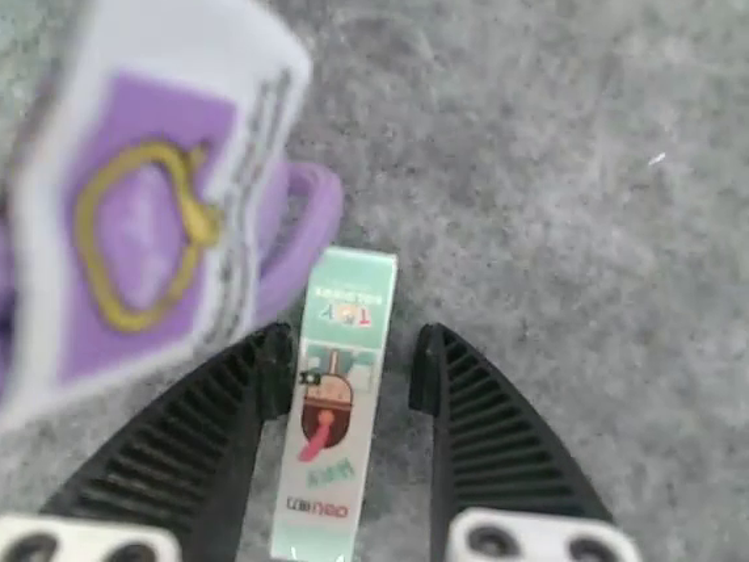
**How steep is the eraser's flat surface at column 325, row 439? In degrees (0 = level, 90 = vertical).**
2 degrees

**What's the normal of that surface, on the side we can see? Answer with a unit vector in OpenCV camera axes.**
x=-0.06, y=0.02, z=-1.00

